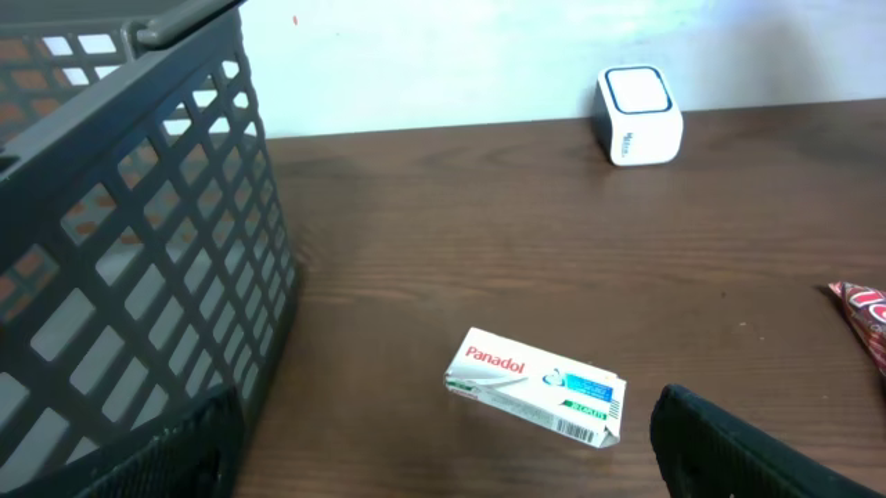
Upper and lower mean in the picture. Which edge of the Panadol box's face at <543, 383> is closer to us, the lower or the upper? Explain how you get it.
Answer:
Normal (right, down, forward): x=-0.07, y=-0.75, z=-0.66
Result: the lower edge
